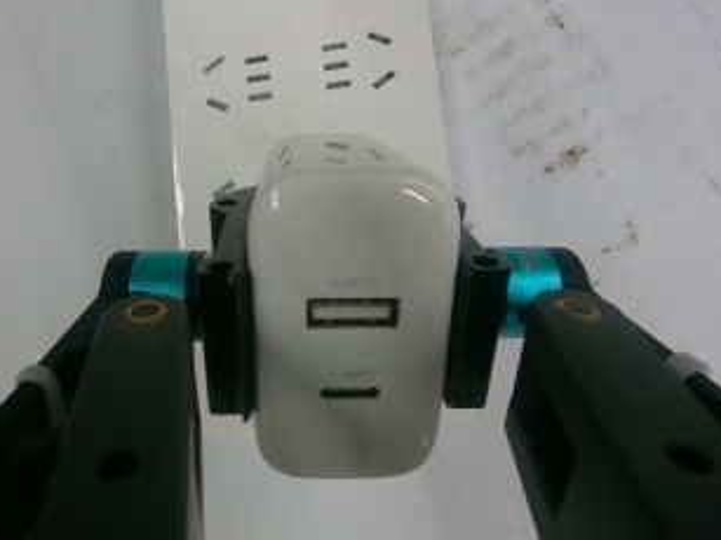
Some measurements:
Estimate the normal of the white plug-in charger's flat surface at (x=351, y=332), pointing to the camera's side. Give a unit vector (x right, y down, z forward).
(0.10, 0.35, -0.93)
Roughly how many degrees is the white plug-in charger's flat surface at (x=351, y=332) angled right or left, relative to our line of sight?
5 degrees right.
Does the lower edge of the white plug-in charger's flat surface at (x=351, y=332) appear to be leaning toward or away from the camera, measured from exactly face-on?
Away.
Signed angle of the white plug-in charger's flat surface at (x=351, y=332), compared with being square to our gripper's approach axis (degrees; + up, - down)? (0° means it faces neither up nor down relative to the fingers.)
-1
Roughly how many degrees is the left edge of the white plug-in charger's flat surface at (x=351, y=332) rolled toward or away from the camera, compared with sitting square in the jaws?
2 degrees away.
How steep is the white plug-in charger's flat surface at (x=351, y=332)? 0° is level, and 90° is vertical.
25 degrees.
